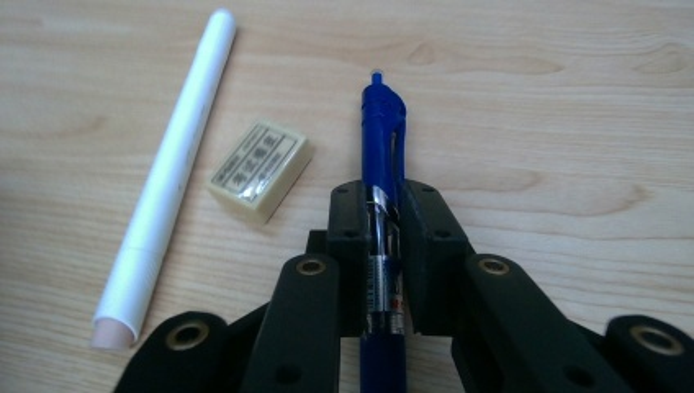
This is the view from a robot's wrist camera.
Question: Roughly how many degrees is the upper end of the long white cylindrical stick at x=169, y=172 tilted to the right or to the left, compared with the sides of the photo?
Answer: Right by 19 degrees

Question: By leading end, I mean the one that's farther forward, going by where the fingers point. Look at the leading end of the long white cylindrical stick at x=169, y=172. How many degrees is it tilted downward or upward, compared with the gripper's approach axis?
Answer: Up by 43 degrees

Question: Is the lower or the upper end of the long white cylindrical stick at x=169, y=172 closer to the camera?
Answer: Lower

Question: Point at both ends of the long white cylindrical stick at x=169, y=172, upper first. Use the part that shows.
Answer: x=227, y=11 and x=108, y=349

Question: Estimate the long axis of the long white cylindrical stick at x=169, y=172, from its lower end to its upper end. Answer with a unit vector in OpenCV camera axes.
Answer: x=0.05, y=-0.87, z=0.49

